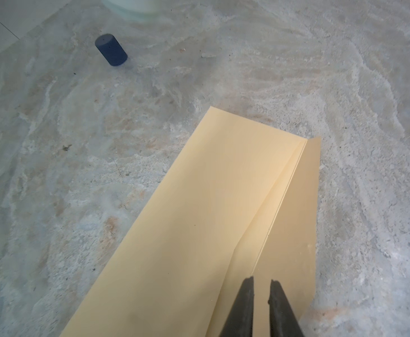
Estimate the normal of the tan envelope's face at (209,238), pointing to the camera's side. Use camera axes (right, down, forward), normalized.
(-0.37, -0.46, -0.81)
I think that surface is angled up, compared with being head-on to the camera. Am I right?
Yes
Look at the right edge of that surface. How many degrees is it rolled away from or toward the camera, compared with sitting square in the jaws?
Toward by 7 degrees
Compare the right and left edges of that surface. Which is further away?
Left
